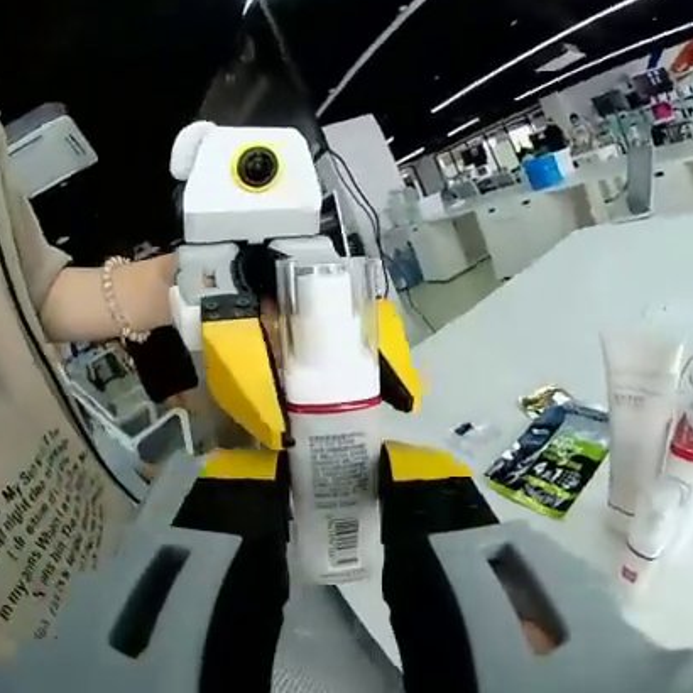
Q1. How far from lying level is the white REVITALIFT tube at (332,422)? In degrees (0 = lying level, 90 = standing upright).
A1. 64°

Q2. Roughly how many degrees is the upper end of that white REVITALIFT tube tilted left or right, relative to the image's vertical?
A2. left by 3°

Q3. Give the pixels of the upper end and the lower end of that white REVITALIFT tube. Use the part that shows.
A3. (325,260) and (340,582)

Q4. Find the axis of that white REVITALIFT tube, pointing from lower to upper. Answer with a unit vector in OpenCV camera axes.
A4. x=-0.04, y=-1.00, z=-0.04

